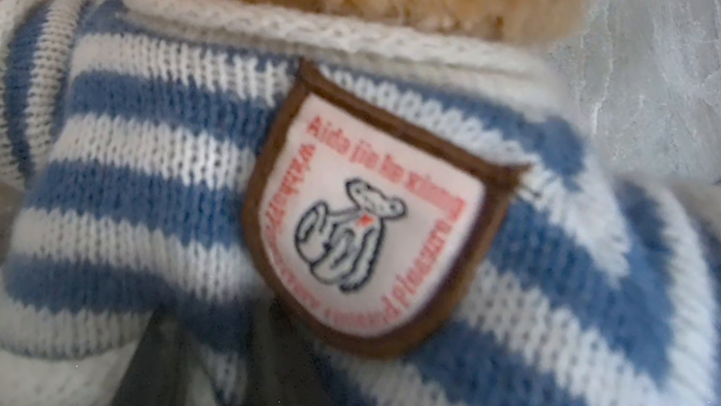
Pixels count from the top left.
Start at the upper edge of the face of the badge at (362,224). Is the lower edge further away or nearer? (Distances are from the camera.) further away
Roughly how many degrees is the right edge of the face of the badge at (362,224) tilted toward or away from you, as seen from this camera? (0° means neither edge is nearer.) toward me by 3°
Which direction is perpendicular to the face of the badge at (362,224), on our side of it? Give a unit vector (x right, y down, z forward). [-0.06, 0.15, -0.99]
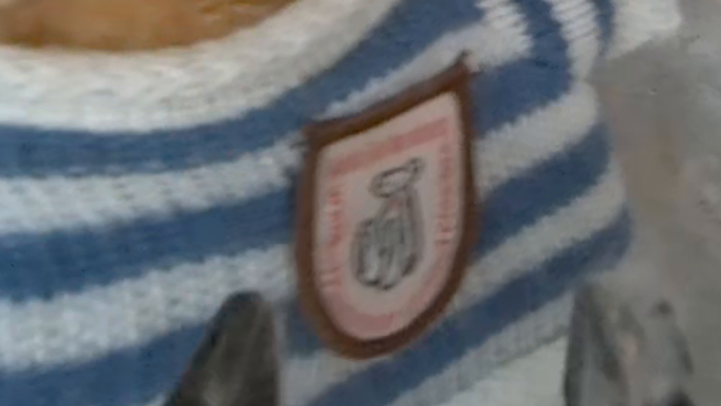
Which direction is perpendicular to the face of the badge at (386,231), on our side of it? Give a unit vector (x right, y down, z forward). [0.41, 0.35, -0.84]
